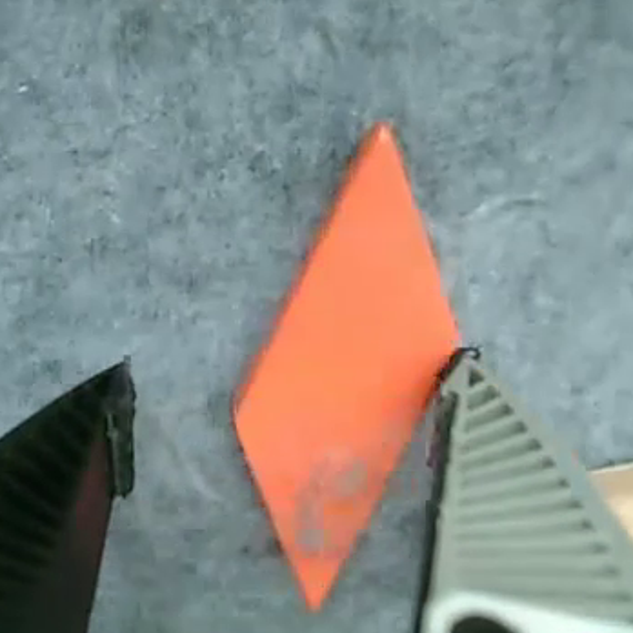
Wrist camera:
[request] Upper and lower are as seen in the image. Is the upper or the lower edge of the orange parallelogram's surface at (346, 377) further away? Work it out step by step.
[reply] Normal (right, down, forward): [0.11, 0.26, -0.96]
Result: The lower edge
